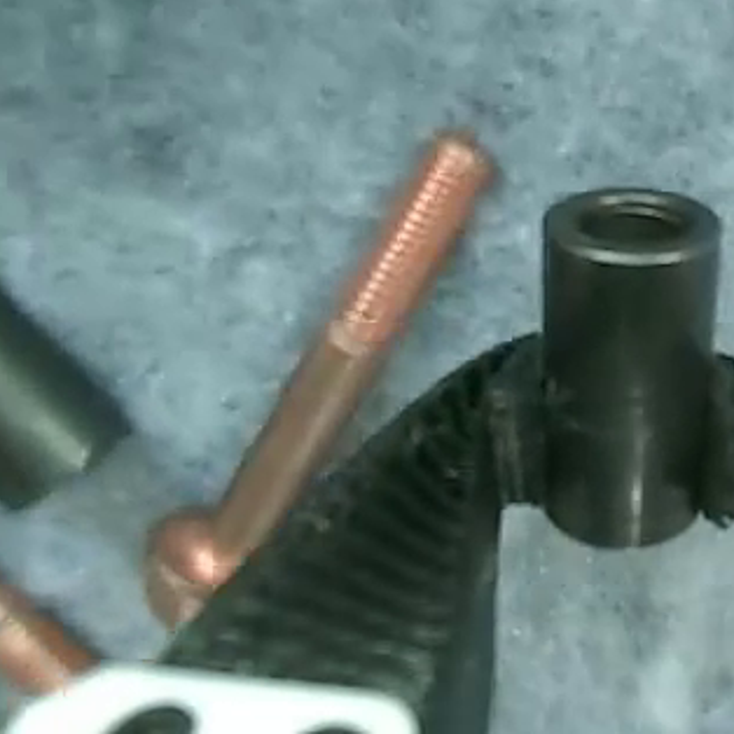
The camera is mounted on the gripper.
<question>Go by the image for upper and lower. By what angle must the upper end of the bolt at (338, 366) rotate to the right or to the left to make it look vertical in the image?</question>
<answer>Turn it 32° to the left.</answer>
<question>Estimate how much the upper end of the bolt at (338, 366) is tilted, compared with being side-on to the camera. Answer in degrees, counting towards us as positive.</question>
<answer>25</answer>
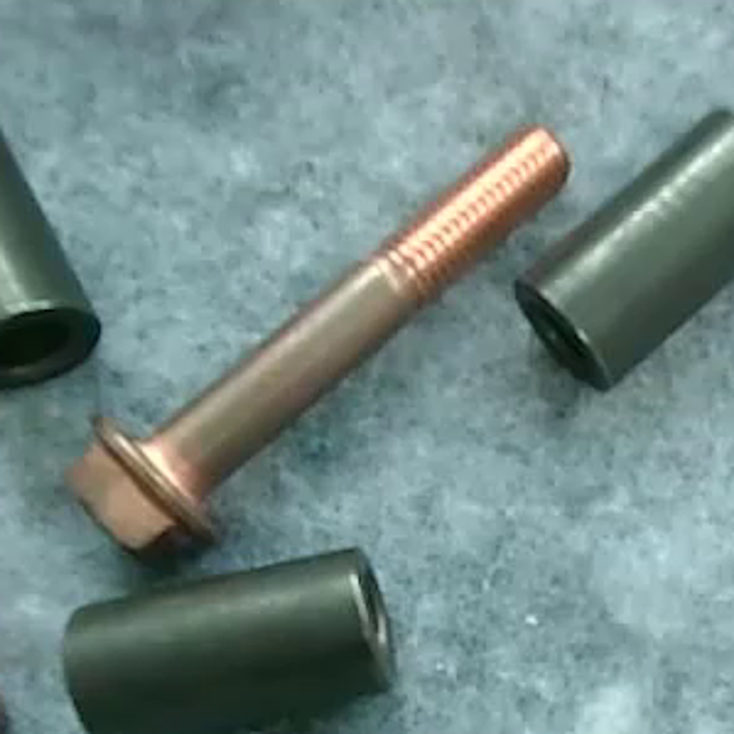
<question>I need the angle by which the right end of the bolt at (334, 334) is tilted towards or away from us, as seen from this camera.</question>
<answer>11° away from us.</answer>
